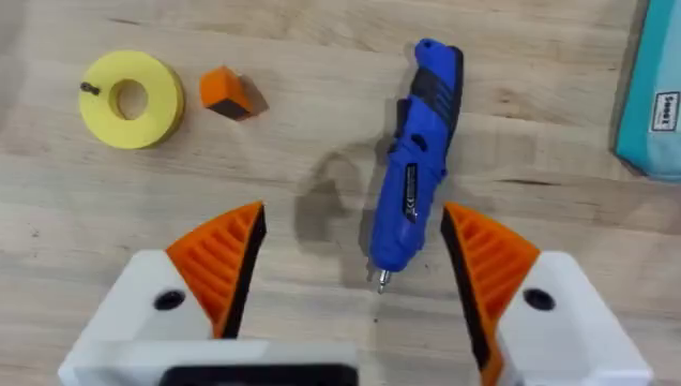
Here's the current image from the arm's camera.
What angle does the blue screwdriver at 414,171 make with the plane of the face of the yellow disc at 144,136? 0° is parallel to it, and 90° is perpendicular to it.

4°

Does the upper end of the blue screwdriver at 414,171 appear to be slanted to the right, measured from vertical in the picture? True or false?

true

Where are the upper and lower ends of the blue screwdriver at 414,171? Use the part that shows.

447,41 and 383,294

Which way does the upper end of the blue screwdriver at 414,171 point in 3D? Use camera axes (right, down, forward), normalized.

x=0.25, y=-0.97, z=-0.02

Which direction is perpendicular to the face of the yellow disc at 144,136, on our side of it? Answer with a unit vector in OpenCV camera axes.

x=0.00, y=0.08, z=-1.00

